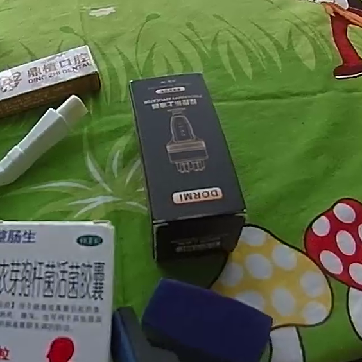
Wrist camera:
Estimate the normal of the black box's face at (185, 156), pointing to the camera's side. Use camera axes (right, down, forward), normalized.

[0.02, -0.56, -0.83]

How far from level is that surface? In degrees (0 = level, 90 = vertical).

1 degree.

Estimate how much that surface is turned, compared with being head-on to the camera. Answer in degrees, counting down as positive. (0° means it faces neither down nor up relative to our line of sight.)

-38

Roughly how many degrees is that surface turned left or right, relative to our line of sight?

2 degrees right.

